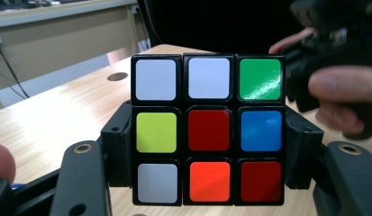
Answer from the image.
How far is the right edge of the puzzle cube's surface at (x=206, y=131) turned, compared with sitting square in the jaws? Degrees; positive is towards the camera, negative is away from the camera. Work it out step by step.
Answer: Normal (right, down, forward): x=-0.03, y=0.05, z=-1.00
Line between the fingertips: x=1.00, y=0.00, z=0.03
Result: 3
